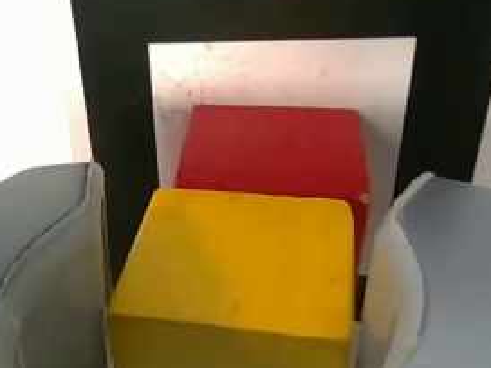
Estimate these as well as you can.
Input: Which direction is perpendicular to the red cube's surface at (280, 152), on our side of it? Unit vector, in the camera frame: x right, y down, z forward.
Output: (0.02, -0.84, -0.54)
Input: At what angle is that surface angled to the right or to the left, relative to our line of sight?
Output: To the right by 4 deg
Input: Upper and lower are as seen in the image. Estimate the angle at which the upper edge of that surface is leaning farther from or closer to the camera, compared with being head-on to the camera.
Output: Farther from the camera by 60 deg
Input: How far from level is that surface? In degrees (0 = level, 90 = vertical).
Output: 90 deg
